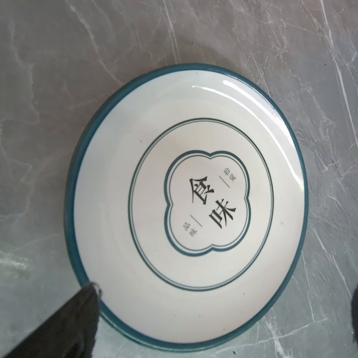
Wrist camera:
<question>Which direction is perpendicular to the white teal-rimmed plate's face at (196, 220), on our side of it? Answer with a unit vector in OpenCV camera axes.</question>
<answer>(0.32, -0.02, -0.95)</answer>
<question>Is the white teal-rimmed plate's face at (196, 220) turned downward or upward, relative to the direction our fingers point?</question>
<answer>up</answer>
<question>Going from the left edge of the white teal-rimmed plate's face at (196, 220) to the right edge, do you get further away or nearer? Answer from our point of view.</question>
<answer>further away</answer>
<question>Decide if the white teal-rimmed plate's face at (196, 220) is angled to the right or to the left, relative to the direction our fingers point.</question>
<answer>right</answer>
